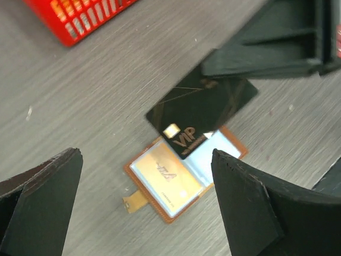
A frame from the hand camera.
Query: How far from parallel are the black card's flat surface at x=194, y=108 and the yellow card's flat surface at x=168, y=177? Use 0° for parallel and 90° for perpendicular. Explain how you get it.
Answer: Normal (right, down, forward): [-0.32, 0.07, -0.94]
Other normal: [0.02, -0.32, -0.95]
Result: 30°
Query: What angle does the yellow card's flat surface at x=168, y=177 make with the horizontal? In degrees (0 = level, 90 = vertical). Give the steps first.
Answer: Normal (right, down, forward): [0.02, -0.32, -0.95]
Up: [0.02, -0.31, -0.95]
Result: 1°
